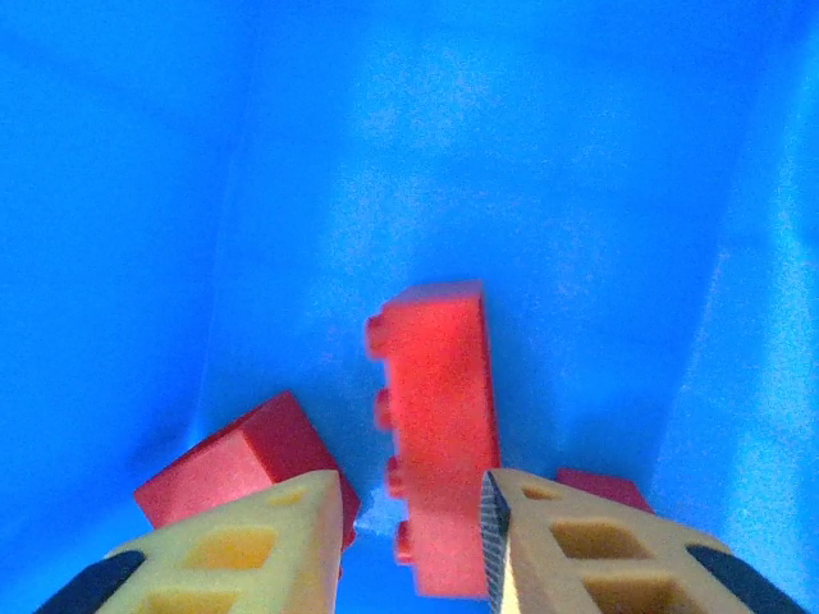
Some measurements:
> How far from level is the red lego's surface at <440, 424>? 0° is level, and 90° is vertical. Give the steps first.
Normal (right, down, forward): [-0.07, 0.09, -0.99]
Up: [-0.11, 0.07, -0.99]
Result: 2 degrees
